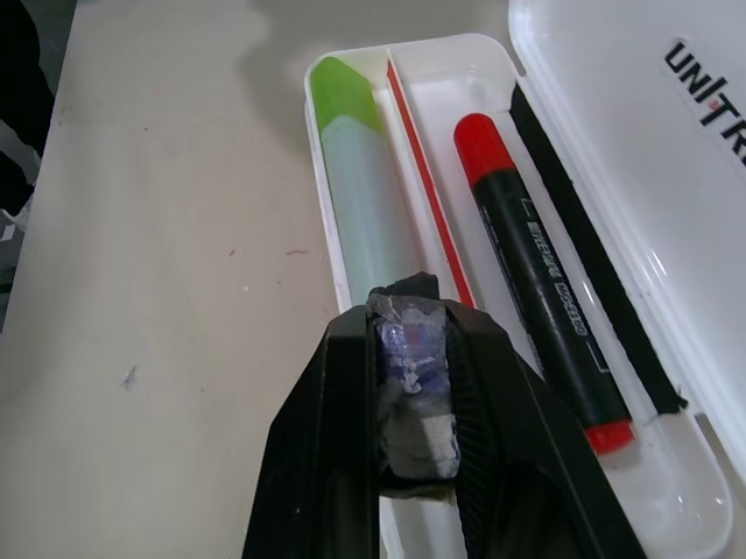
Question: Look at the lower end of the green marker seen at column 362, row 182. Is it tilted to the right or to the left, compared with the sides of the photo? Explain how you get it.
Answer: Ends: lower column 390, row 296; upper column 332, row 56
Result: to the right

